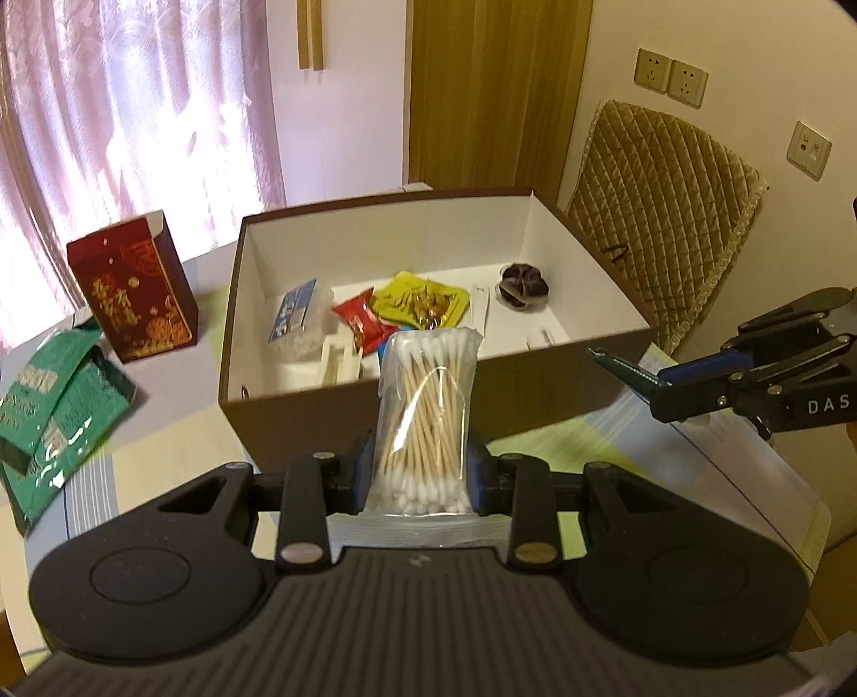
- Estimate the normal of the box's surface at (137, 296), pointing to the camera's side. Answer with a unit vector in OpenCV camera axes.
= [0.36, 0.69, -0.62]
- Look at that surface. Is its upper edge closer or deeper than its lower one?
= closer
